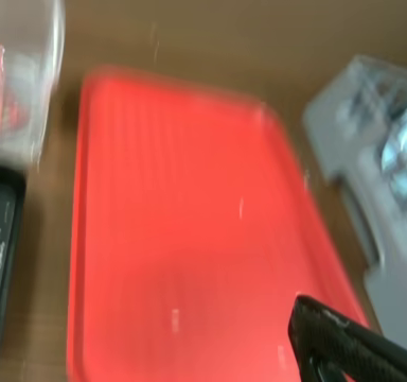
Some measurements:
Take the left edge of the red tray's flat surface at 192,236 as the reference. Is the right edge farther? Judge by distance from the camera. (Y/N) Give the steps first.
Normal (right, down, forward): [0.43, -0.57, -0.70]
Result: Y
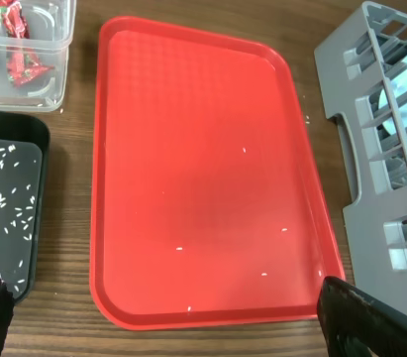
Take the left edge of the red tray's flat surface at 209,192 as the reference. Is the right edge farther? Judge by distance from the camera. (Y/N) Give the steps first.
Normal (right, down, forward): [0.37, -0.40, -0.84]
Result: Y
